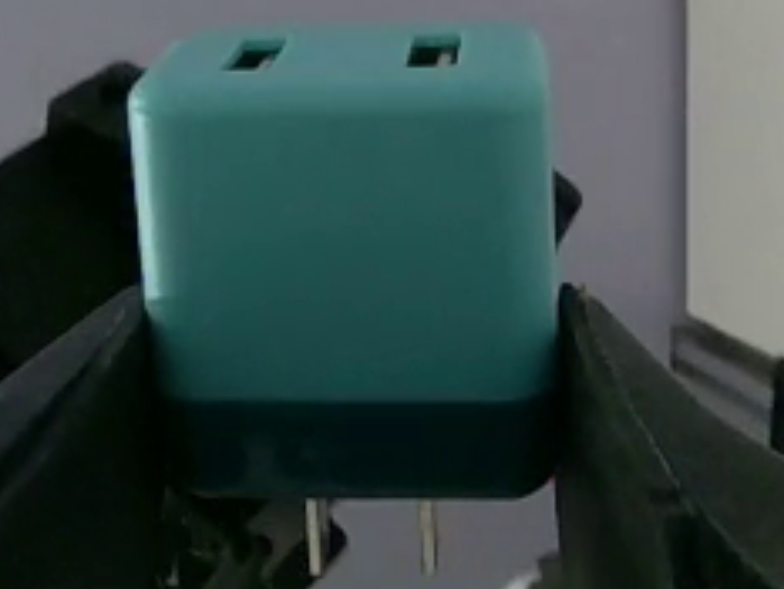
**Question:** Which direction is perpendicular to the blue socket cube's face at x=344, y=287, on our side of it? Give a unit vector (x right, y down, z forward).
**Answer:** (-0.07, 0.38, -0.92)

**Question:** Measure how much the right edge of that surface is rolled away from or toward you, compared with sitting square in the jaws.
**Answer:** 3 degrees toward me

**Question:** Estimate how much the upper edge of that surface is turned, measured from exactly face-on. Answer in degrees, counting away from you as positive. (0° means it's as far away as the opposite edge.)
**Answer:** -22

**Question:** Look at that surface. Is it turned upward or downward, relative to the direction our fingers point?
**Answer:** upward

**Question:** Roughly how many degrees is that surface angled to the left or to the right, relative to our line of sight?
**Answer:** 6 degrees to the left

